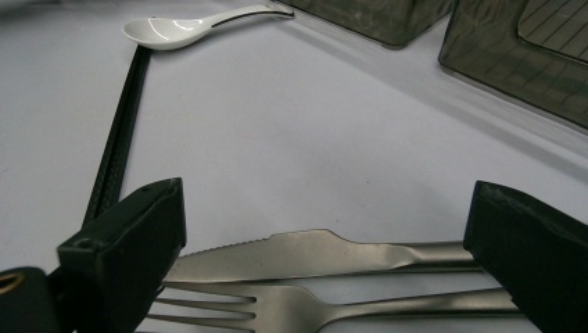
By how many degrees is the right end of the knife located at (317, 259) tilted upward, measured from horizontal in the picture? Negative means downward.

2

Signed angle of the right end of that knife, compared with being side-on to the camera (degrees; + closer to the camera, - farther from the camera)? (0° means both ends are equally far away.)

4

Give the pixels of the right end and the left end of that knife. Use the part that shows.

(477, 253) and (167, 264)

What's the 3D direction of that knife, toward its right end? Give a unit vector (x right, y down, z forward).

x=0.99, y=-0.07, z=-0.12

